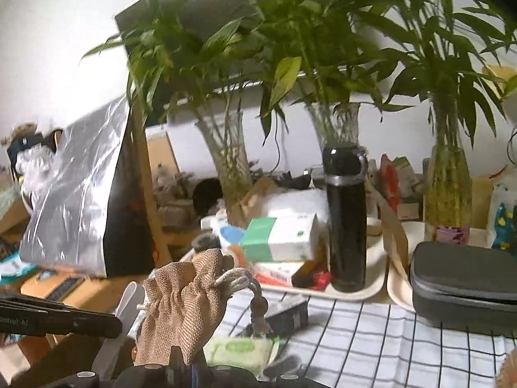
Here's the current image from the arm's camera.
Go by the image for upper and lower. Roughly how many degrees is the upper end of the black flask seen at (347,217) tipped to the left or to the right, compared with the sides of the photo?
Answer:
2 deg left
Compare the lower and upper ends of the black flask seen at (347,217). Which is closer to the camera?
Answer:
upper
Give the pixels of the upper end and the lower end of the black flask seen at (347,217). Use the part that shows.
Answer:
(341,144) and (346,292)
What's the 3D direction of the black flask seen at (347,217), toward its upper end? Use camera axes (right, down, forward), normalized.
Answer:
[-0.16, -0.93, -0.34]
